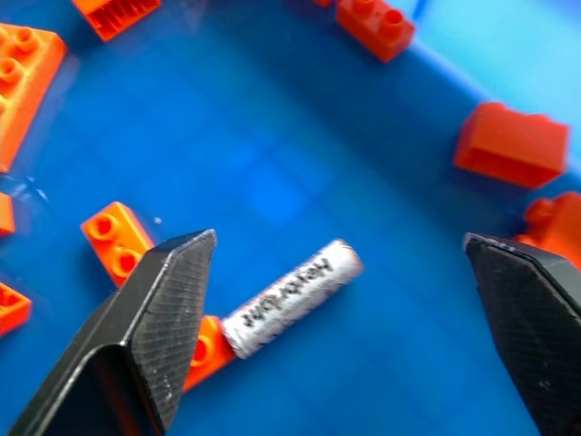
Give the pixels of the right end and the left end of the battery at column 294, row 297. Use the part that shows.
column 355, row 252 and column 230, row 344
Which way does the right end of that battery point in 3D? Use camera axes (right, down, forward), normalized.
[0.81, -0.57, 0.16]
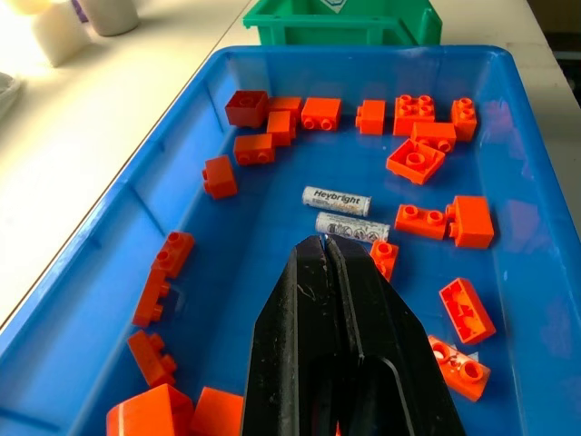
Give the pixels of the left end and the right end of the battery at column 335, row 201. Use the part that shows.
column 302, row 195 and column 369, row 208
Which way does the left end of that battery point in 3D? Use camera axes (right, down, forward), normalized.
[-0.92, -0.20, 0.34]
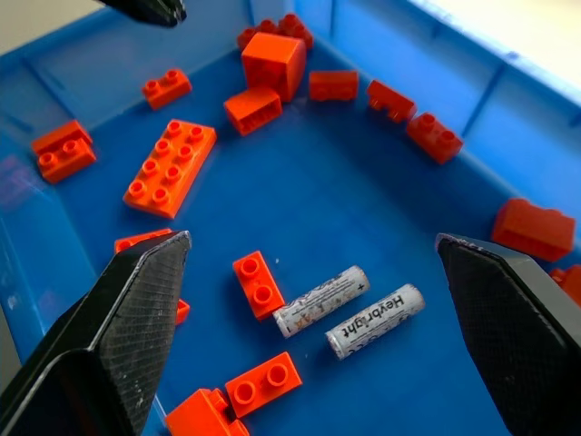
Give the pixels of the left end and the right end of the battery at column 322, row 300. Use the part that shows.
column 278, row 326 and column 365, row 274
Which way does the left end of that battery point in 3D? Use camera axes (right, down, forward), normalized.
[-0.86, 0.47, -0.19]
